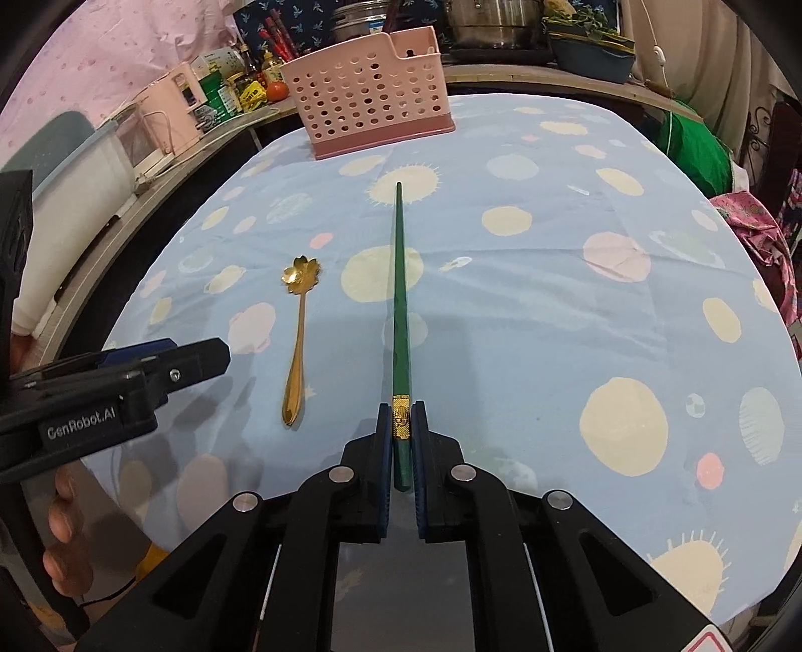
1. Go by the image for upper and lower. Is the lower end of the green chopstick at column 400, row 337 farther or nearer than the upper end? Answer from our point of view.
nearer
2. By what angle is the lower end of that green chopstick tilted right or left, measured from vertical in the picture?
1 degree right
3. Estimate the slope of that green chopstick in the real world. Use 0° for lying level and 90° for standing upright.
3 degrees
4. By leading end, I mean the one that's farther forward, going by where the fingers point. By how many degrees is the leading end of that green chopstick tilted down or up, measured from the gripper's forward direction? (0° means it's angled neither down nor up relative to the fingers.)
37 degrees up
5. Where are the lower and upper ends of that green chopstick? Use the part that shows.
column 403, row 491 and column 398, row 182
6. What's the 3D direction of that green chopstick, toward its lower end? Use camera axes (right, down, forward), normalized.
(0.01, 0.77, -0.64)
